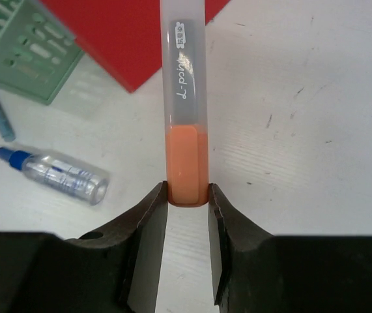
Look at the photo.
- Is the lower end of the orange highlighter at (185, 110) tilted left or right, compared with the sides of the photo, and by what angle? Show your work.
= Ends: lower (187, 206); upper (182, 0)
Result: 1 degree right
